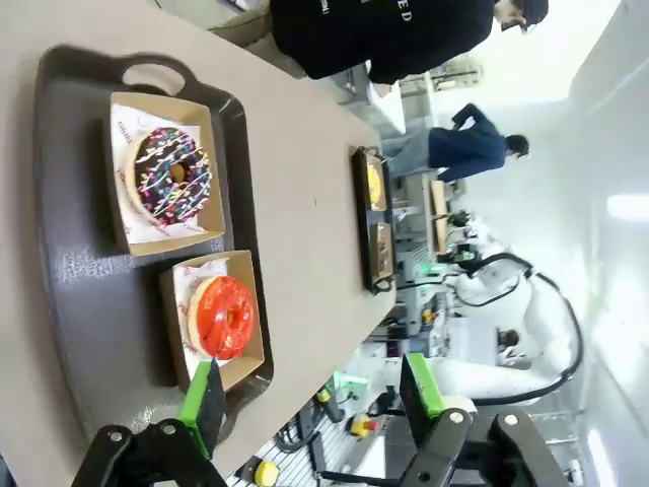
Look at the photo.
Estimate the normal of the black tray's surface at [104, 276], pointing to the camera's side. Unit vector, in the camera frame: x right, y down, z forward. (0.90, -0.08, -0.44)
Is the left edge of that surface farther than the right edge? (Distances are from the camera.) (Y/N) N
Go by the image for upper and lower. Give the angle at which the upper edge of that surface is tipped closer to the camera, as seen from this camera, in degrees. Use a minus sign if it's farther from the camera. -2
